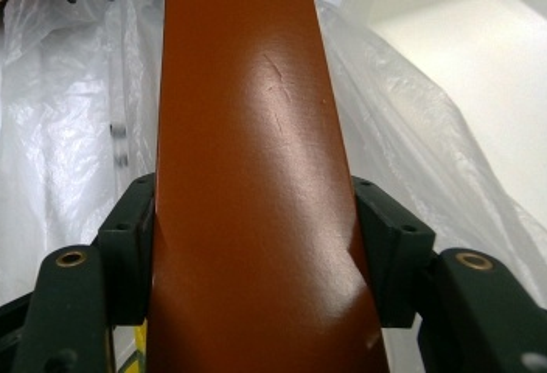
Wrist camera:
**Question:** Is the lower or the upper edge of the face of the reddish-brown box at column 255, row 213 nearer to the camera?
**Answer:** Lower

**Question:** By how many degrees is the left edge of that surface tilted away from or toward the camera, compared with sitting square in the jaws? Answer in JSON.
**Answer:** {"direction": "none", "degrees": 0}

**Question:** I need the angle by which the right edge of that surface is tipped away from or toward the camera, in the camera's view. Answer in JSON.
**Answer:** {"direction": "away", "degrees": 6}

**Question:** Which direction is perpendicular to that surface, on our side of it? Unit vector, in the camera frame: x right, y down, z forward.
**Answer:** x=0.14, y=-0.41, z=-0.90

